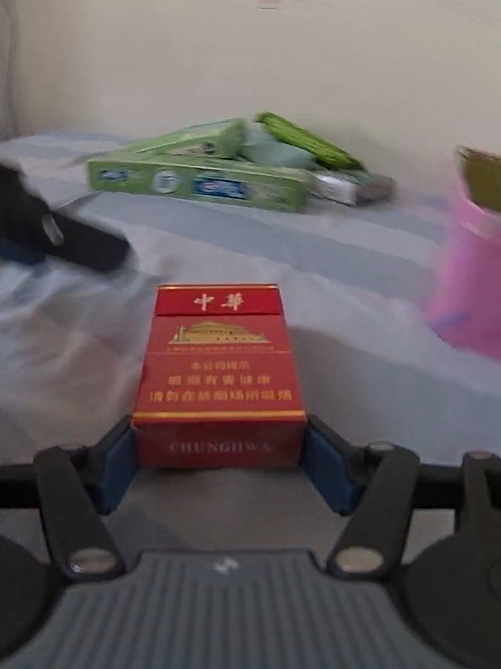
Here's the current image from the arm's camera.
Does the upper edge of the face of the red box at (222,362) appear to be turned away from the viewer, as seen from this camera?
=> Yes.
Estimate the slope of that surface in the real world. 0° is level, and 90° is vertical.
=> 4 deg.
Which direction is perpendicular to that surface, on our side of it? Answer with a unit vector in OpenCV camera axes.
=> [0.02, -0.82, -0.58]
